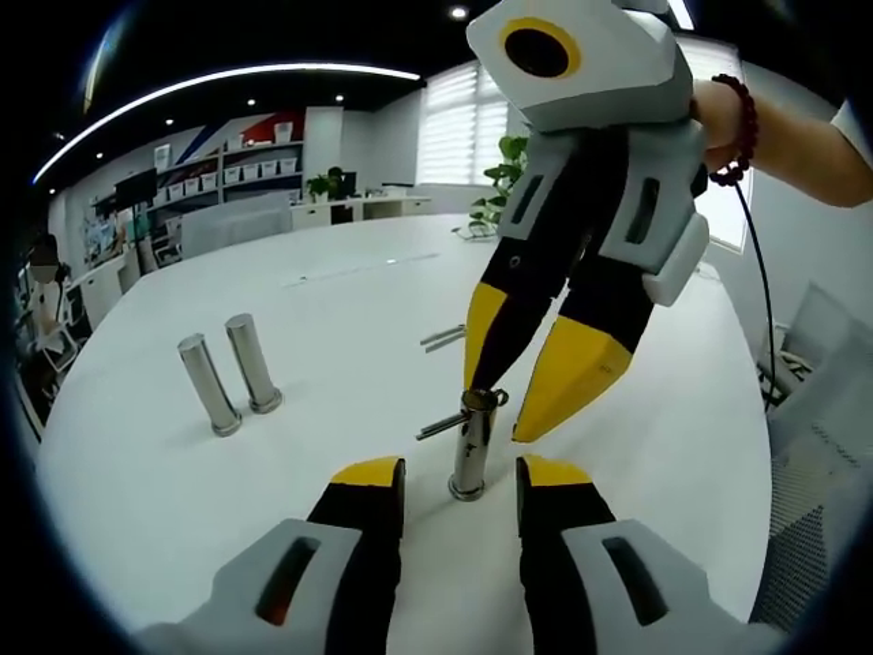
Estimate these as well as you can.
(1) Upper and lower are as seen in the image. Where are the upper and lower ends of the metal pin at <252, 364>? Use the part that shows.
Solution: <238, 315> and <270, 411>
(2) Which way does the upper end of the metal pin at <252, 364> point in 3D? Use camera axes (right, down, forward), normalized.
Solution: [0.02, -0.89, -0.45]
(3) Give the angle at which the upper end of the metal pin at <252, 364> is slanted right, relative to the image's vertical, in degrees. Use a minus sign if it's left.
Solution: -19
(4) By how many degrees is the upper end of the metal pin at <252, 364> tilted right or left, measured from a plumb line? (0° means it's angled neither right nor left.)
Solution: 0 degrees
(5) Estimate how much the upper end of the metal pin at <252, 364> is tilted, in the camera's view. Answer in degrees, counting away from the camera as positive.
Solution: -29
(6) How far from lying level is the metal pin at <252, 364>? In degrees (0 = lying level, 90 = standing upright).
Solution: 89 degrees
